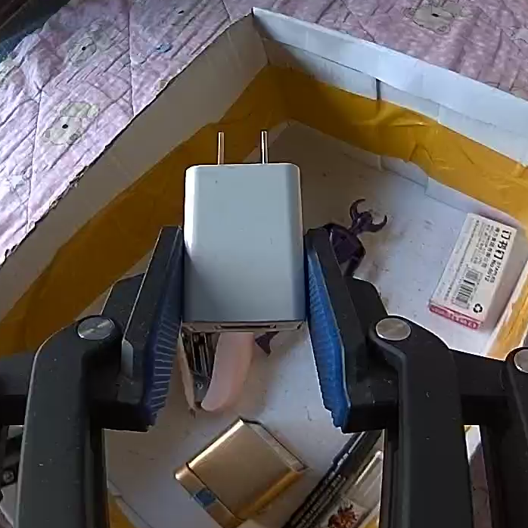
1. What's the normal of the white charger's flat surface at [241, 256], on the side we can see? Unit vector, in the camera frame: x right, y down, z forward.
[0.00, -0.19, -0.98]
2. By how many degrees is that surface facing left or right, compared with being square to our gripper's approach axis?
Left by 4°
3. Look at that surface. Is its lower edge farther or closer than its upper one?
Closer
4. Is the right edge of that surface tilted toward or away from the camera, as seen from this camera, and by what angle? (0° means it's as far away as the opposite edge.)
Toward the camera by 3°
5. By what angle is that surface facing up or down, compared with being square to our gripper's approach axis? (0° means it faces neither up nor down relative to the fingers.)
Up by 44°
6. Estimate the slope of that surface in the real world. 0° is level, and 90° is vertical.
16°
